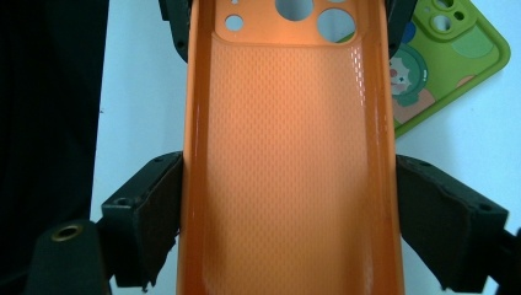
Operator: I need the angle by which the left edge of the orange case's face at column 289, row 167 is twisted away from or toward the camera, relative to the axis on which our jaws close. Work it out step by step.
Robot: Normal (right, down, forward): [0.02, -0.18, -0.98]
Line between the fingertips: [1.00, 0.01, 0.01]
Result: toward the camera by 1°
